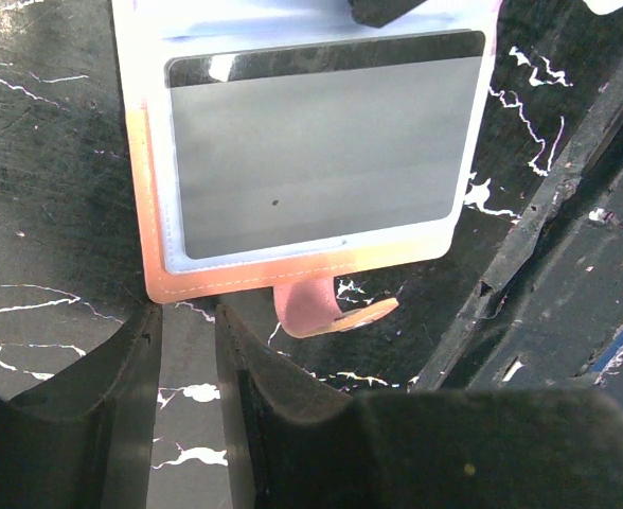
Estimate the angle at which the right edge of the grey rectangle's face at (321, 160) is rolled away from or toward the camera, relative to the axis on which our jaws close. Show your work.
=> Normal (right, down, forward): (0.41, 0.43, -0.81)
Line between the fingertips: (0.97, 0.00, 0.25)
Result: away by 11 degrees
